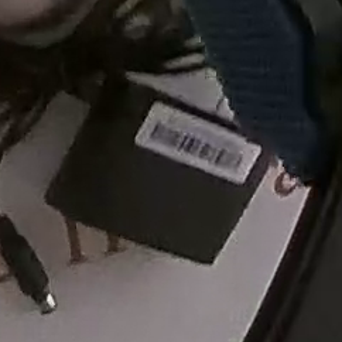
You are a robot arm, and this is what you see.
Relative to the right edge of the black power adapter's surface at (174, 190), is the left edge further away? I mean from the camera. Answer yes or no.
No
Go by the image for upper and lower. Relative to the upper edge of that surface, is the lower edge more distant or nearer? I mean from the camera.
More distant
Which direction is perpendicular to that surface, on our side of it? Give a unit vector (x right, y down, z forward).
x=0.40, y=0.28, z=-0.87
